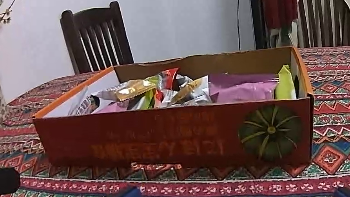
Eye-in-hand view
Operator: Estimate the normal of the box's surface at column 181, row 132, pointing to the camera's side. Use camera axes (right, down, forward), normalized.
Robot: [-0.29, 0.42, -0.86]
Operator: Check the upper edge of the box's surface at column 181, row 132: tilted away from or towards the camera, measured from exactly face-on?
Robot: Towards the camera
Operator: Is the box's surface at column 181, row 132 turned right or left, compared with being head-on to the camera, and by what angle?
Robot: Left by 18 degrees
